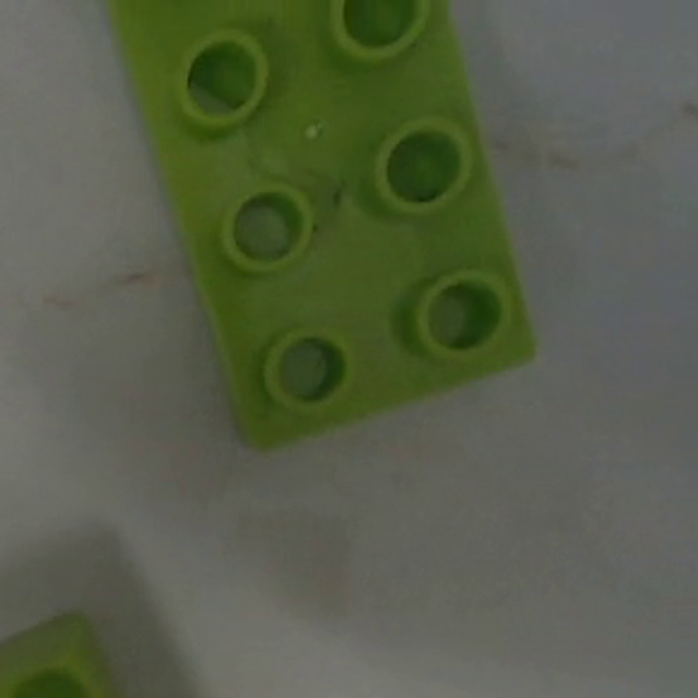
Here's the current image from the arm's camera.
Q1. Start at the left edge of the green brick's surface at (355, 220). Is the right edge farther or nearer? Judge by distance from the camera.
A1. farther

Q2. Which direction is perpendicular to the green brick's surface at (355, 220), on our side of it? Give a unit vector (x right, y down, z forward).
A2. x=0.21, y=0.04, z=-0.98

